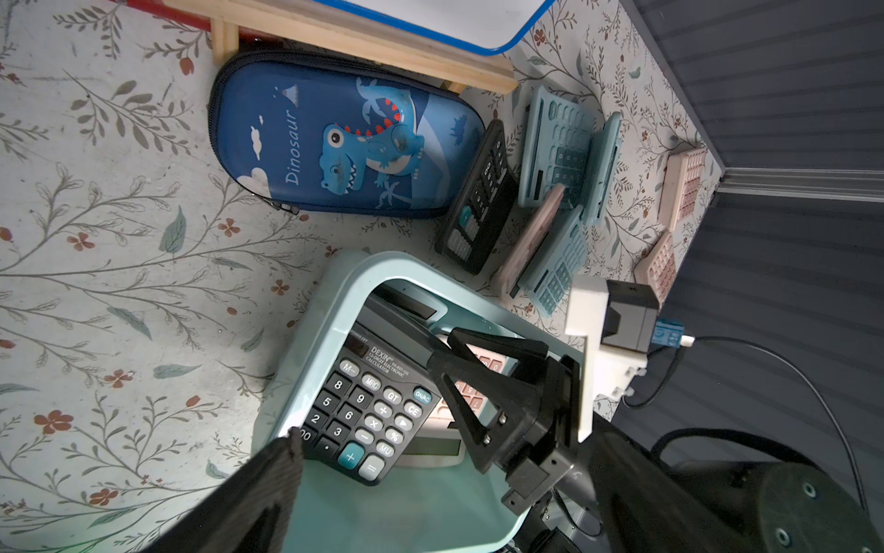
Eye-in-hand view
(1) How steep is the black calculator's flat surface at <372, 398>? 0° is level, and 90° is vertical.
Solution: 24°
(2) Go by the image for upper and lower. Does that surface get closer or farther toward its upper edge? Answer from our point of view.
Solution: closer
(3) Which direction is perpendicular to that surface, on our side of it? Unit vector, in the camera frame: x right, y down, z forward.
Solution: x=0.10, y=0.36, z=-0.93
